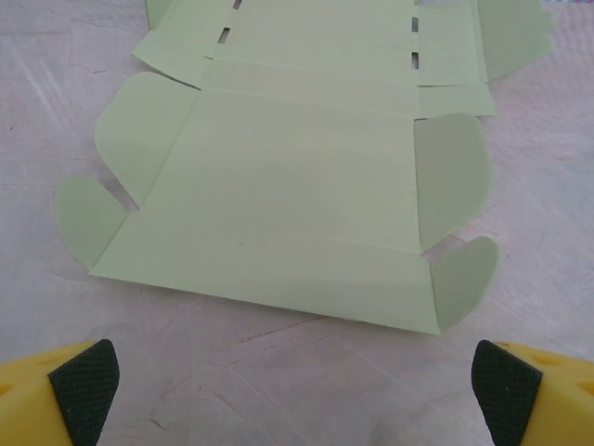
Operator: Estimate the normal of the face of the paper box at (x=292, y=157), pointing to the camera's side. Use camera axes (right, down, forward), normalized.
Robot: [0.05, -0.59, -0.81]
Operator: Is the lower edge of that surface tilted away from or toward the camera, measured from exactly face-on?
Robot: Toward
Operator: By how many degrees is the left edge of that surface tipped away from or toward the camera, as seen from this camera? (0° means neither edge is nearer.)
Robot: Toward by 4°
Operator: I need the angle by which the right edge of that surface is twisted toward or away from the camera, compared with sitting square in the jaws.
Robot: Away by 3°
